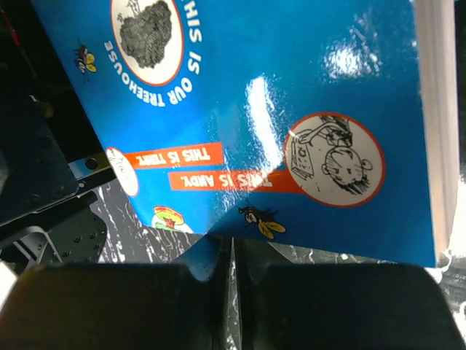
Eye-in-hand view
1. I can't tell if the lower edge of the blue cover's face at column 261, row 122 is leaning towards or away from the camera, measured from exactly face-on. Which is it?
away
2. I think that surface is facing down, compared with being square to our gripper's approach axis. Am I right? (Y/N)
N
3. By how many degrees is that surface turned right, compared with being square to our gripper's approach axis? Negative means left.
-32
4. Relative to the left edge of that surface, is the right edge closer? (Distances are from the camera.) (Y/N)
Y
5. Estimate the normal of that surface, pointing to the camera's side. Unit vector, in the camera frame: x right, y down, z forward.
[-0.52, 0.46, -0.72]
